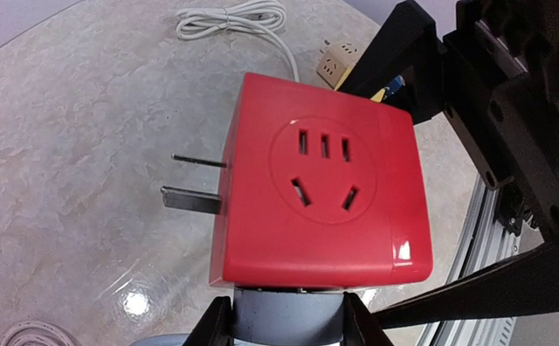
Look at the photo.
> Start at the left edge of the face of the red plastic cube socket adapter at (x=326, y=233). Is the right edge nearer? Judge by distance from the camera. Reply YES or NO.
NO
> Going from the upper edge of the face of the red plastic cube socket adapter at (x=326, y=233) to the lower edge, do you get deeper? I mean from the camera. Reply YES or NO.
NO
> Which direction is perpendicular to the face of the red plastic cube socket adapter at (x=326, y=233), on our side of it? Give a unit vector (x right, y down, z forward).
[0.24, -0.38, -0.89]
